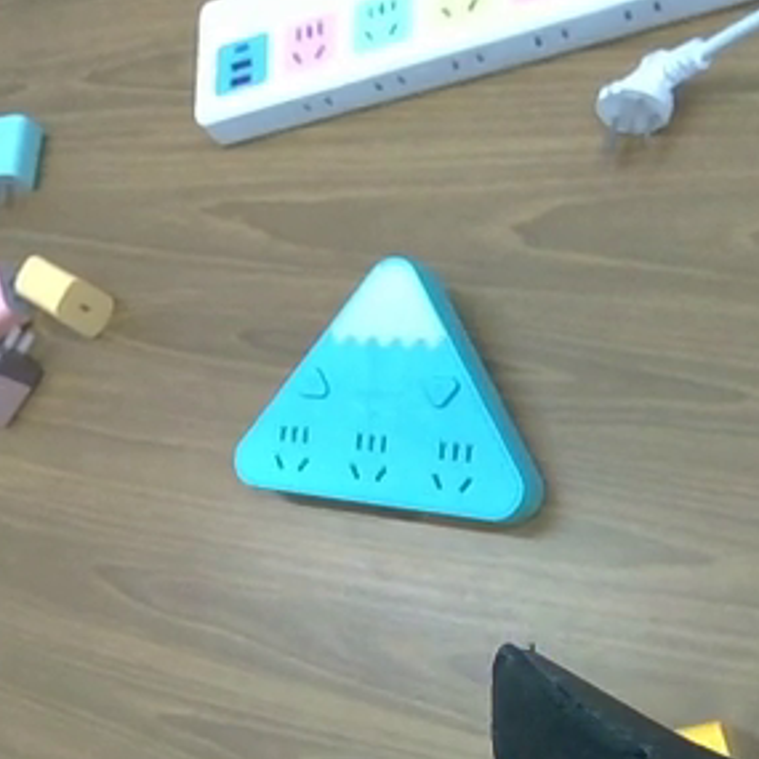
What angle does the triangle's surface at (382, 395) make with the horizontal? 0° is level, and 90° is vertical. 11 degrees
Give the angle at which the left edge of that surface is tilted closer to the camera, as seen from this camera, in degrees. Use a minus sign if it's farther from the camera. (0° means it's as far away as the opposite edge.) -24
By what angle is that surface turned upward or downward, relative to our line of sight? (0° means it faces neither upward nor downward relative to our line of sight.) 7 degrees upward
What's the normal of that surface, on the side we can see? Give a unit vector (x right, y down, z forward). [-0.41, -0.12, -0.90]
